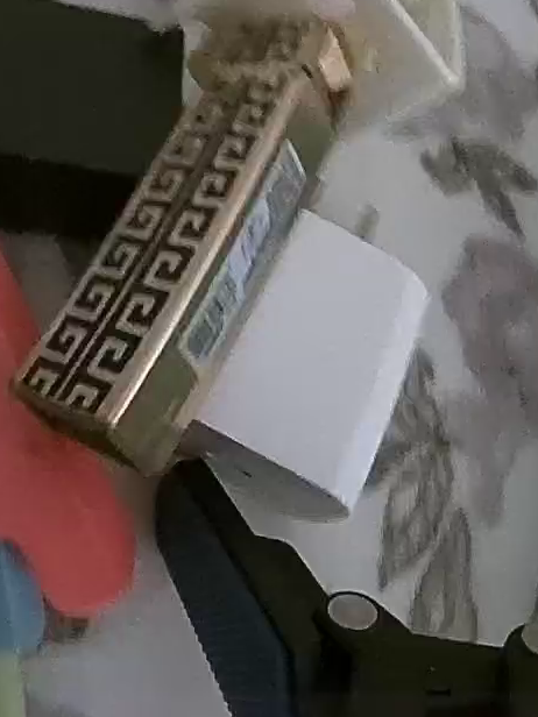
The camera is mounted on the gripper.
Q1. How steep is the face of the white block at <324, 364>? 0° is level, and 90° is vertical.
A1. 3 degrees

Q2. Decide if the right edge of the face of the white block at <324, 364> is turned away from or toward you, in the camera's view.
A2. away

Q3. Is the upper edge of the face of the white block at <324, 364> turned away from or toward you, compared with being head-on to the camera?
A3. away

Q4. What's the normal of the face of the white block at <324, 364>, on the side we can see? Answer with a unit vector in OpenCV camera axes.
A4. x=0.34, y=-0.24, z=-0.91

